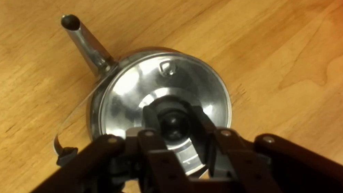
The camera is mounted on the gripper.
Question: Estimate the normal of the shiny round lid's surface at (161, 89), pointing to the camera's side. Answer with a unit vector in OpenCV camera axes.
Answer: (0.28, 0.09, -0.95)

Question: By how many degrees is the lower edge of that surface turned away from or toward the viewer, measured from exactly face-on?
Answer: 4° away from the viewer

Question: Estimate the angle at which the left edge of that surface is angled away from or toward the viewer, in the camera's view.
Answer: 14° toward the viewer

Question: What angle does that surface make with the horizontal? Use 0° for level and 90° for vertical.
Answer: 4°

